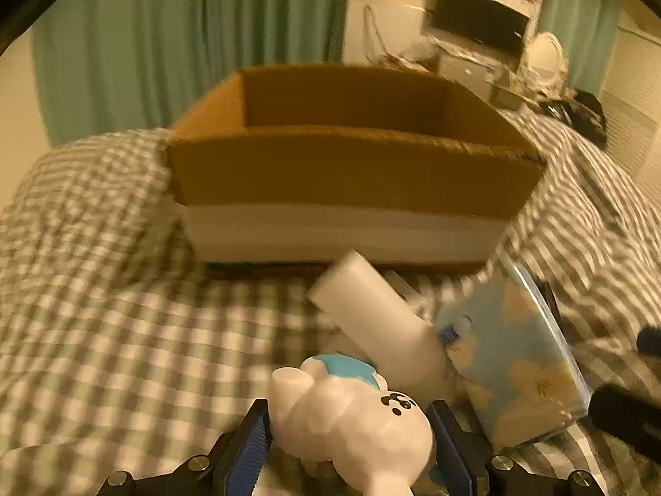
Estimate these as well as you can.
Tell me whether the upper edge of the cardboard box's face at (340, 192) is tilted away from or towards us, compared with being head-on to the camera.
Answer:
Towards.
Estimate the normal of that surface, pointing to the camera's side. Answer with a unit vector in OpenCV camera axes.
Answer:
[0.04, 0.69, -0.72]
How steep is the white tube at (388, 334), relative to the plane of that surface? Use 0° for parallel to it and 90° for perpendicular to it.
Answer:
37°.
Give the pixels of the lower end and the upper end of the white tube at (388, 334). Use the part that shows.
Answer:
(446, 401) and (329, 269)
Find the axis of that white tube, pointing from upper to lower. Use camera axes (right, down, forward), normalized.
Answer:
[0.67, 0.73, -0.10]
